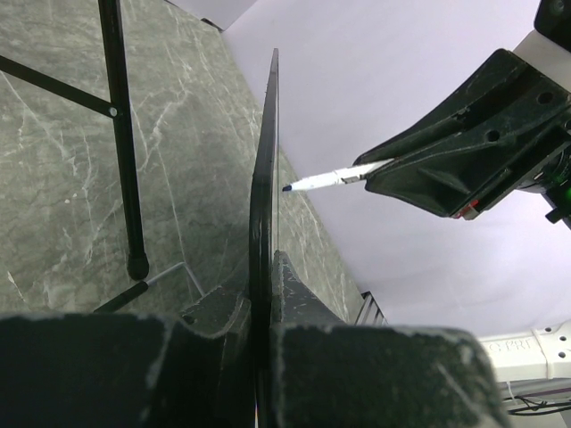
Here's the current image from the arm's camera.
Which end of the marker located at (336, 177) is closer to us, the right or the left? The left end.
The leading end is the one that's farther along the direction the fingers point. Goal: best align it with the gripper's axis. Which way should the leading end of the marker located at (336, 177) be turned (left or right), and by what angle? Turn it 67° left.
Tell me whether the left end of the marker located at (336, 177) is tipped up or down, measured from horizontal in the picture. Down.
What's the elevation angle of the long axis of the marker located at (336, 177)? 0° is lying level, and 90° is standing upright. 45°.
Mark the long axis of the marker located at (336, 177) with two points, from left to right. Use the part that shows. (282, 190) and (393, 162)
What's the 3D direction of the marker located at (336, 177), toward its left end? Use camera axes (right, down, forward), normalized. (-0.92, 0.25, -0.28)
